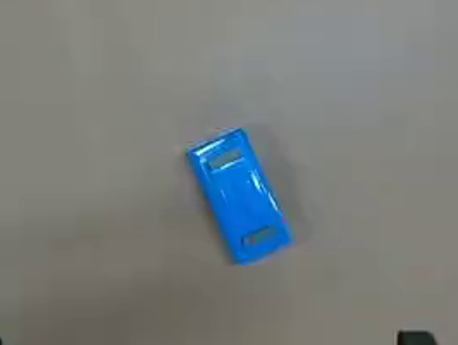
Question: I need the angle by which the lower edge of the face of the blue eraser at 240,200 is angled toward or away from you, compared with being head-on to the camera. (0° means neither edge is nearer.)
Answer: 7° away from me

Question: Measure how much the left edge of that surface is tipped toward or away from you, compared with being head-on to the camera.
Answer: 4° toward me

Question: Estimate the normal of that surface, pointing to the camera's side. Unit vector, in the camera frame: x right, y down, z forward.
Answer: [0.05, 0.08, -1.00]

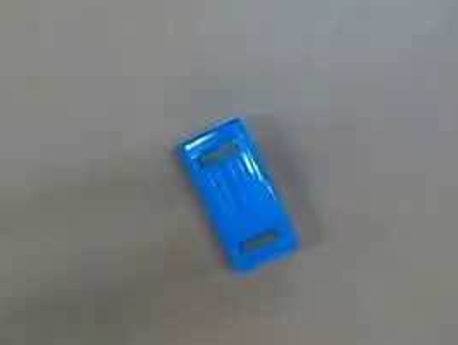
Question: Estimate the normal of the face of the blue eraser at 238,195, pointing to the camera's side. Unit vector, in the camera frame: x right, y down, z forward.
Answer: [0.02, 0.12, -0.99]

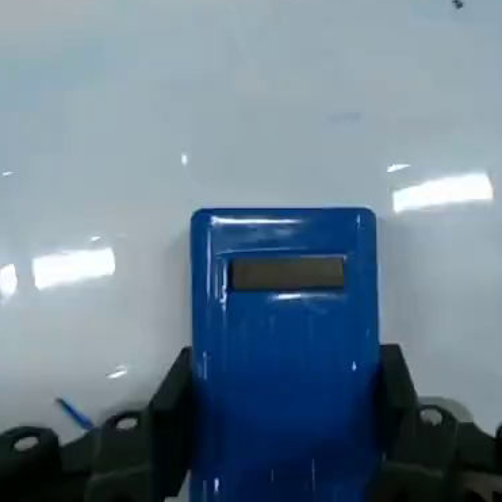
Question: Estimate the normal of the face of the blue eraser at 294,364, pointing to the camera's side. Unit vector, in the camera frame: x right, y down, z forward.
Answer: [-0.06, -0.01, -1.00]

